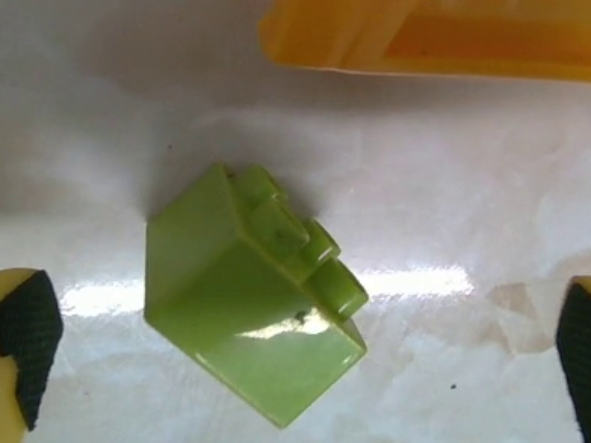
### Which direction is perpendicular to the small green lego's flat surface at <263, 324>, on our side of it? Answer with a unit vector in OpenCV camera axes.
x=0.19, y=0.43, z=-0.88

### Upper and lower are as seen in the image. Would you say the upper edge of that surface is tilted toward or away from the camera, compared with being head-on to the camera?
Toward

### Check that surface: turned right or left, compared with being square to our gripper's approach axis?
Right

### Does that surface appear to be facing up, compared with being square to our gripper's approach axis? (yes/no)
Yes

